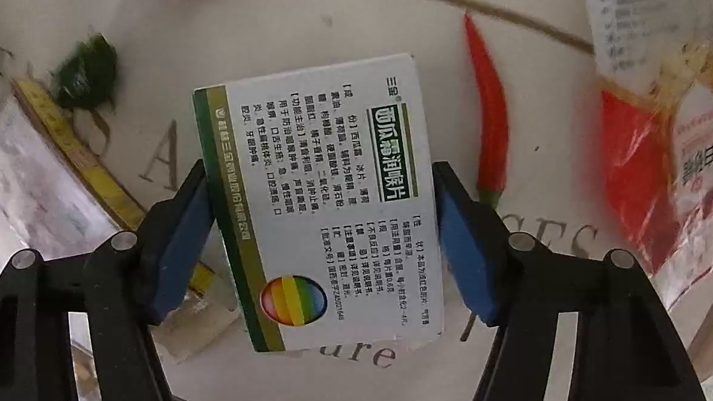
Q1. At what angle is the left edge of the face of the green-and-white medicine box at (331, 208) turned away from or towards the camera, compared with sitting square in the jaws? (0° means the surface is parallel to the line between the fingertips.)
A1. 4° away

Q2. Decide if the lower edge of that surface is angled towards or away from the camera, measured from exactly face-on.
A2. Away

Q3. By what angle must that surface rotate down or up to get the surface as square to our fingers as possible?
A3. Turn it 20° down

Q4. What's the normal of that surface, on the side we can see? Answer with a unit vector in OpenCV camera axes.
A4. (0.03, 0.26, -0.97)

